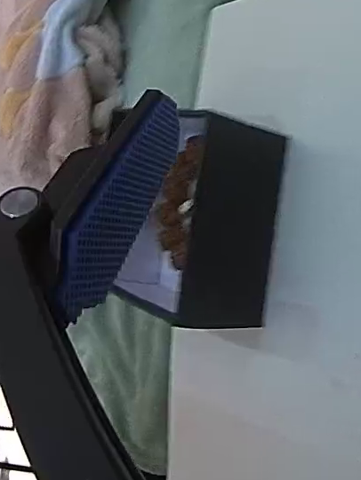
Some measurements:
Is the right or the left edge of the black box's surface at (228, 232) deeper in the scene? Right.
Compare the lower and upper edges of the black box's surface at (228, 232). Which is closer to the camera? Upper.
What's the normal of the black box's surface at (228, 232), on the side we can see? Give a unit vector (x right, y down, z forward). [0.59, 0.16, -0.79]
